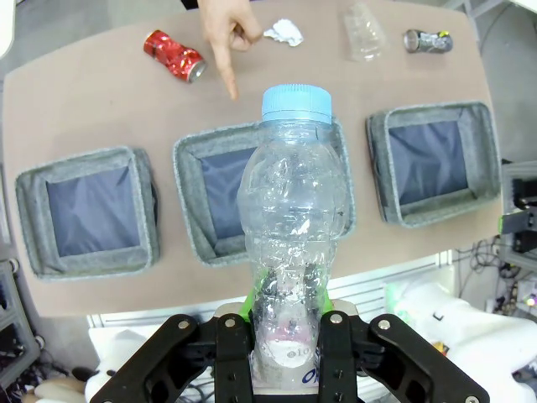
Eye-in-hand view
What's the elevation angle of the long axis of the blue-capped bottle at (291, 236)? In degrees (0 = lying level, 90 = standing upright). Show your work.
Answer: Ends: lower (280, 388); upper (299, 84)
Axis, upper to lower (right, down, forward): [-0.06, 1.00, -0.07]
Up: [0.08, 0.08, -0.99]
Result: 8°
